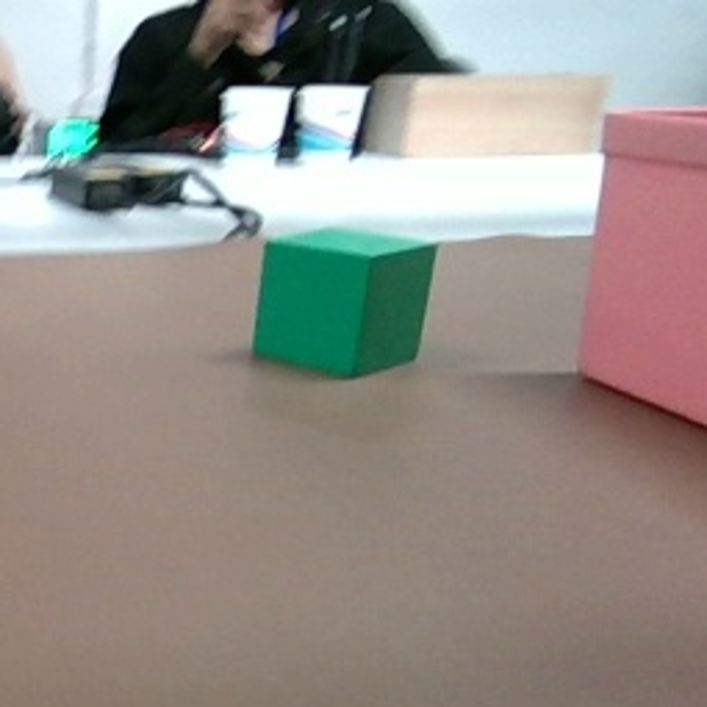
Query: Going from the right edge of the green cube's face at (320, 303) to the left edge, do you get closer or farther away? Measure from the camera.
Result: Farther away
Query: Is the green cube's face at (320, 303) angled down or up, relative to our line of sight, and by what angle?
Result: Down by 7 degrees
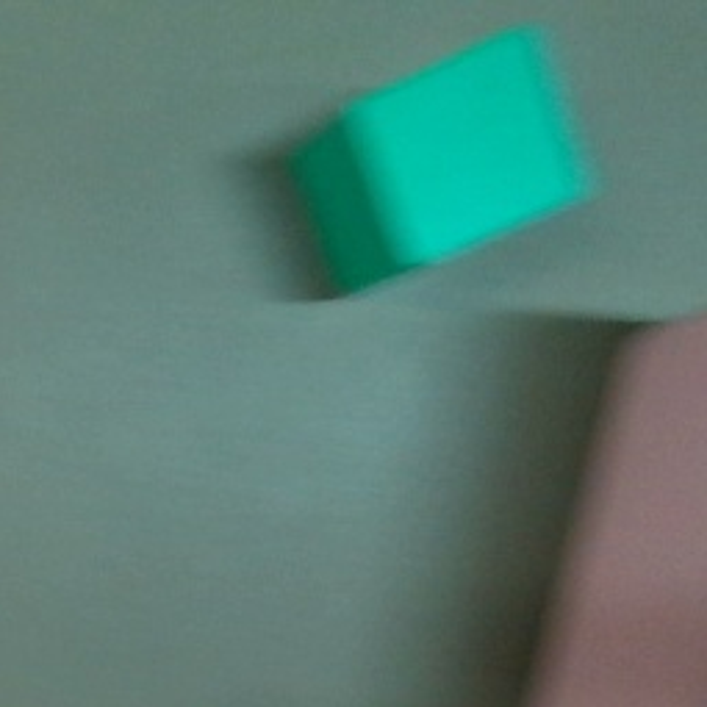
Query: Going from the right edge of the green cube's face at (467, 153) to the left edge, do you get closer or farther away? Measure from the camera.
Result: Closer
